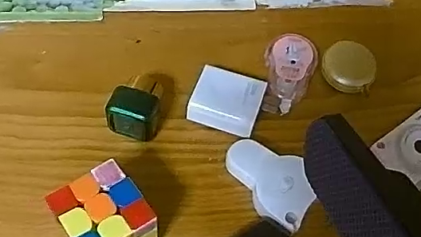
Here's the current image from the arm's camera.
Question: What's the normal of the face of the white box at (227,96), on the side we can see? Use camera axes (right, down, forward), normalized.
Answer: x=0.07, y=-0.50, z=-0.86

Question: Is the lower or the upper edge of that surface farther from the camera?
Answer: The upper edge.

